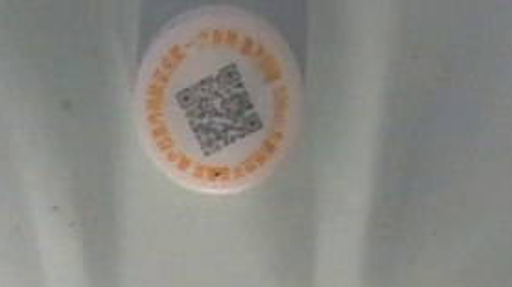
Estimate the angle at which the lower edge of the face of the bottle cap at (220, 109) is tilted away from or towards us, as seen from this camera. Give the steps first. Normal (right, down, forward): [0.00, 0.11, -0.99]
Result: 4° away from us
